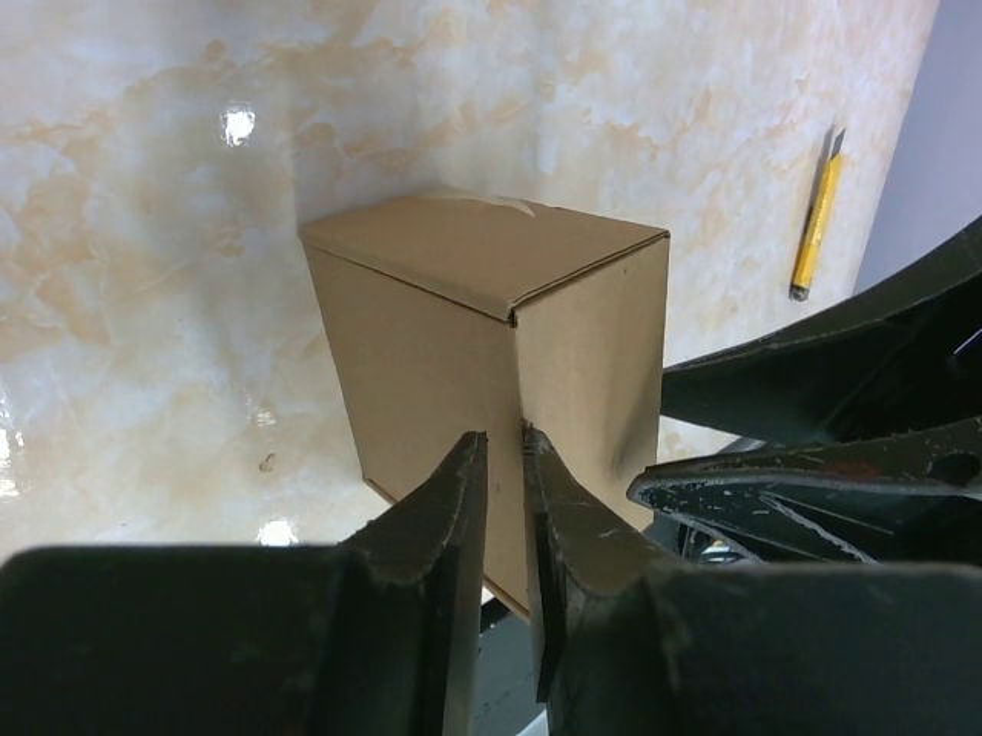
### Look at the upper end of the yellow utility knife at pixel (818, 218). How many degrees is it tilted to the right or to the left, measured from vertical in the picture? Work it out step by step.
Ends: upper (843, 129); lower (795, 299)
Result: Right by 16°

